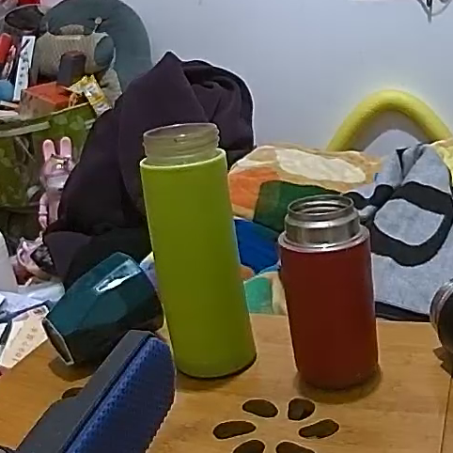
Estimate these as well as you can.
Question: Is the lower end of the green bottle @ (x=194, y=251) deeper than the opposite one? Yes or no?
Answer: yes

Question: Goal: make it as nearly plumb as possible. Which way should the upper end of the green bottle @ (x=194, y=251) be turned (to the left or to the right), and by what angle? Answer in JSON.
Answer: {"turn": "right", "degrees": 1}

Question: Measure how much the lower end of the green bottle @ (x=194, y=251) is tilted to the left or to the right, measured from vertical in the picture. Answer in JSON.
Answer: {"direction": "right", "degrees": 10}

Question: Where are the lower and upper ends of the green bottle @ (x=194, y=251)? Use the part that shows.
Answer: (x=220, y=377) and (x=176, y=125)

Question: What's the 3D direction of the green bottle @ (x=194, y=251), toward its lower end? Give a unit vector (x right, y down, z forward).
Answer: x=0.13, y=0.95, z=0.28

